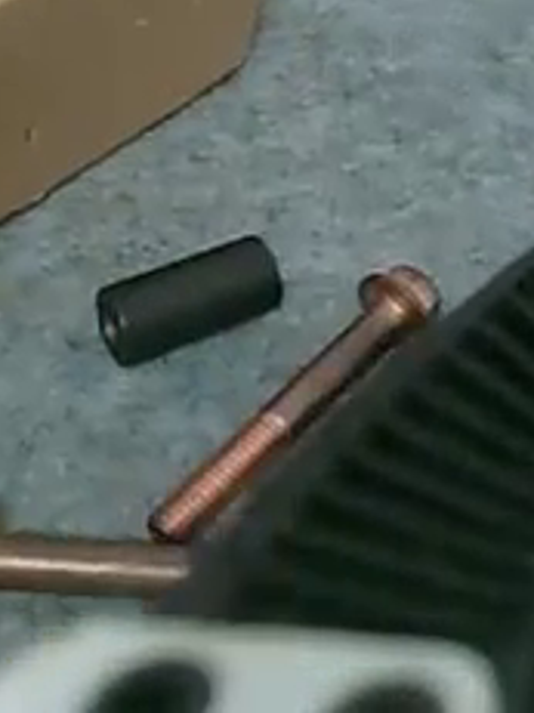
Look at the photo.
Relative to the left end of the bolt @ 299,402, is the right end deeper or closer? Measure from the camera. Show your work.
Ends: right 428,276; left 158,540
Axis, left to right (right, down, forward): x=0.67, y=-0.64, z=0.38
Result: Deeper
